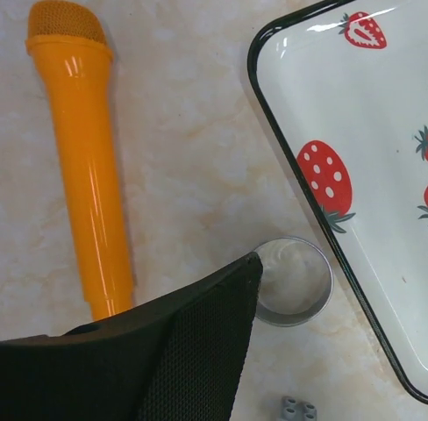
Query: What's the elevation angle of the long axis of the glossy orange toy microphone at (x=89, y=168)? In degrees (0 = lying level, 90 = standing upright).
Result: 5 degrees.
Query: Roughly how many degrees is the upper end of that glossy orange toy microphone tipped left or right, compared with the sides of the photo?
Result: Left by 9 degrees.
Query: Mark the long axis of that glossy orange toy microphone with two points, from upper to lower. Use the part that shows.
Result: (x=62, y=0) and (x=112, y=317)
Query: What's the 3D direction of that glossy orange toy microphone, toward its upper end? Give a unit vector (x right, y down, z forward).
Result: x=-0.12, y=-0.99, z=-0.02
